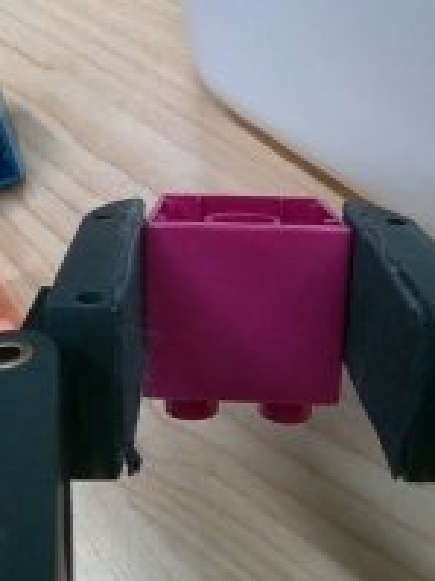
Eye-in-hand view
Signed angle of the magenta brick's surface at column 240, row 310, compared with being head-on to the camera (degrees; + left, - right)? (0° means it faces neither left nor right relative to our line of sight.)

0

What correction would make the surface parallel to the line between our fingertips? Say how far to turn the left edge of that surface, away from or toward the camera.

Turn it 4 degrees toward the camera.

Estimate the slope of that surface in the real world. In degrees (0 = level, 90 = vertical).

47 degrees.

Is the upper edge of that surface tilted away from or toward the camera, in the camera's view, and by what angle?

19 degrees toward.

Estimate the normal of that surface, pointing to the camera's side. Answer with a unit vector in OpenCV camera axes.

(-0.03, 0.29, -0.96)

